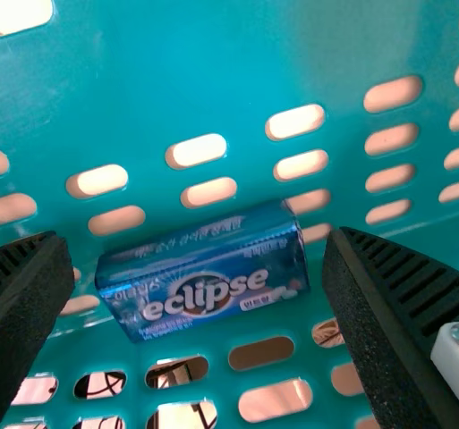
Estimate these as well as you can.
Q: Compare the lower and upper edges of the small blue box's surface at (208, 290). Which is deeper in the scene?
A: lower
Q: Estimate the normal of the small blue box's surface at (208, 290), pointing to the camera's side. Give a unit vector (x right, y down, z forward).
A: x=0.16, y=0.50, z=-0.85
